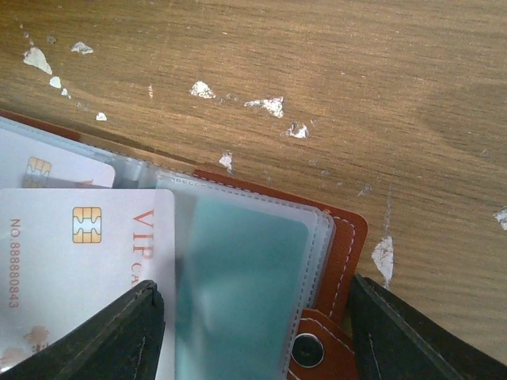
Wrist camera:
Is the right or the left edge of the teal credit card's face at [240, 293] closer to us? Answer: The right edge.
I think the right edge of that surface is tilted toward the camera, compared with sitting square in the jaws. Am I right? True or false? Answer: True.
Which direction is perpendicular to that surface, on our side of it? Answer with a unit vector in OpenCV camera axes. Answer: [-0.16, 0.03, -0.99]
